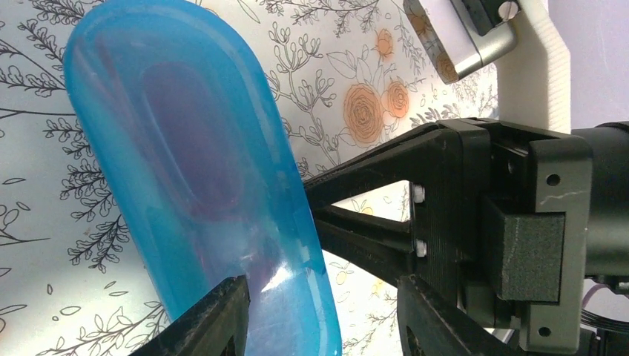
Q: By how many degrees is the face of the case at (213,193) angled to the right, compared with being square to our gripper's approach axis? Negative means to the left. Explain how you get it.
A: Normal (right, down, forward): x=0.35, y=0.09, z=-0.93
Fingers: x=0.02, y=-0.42, z=0.91
Result: 23
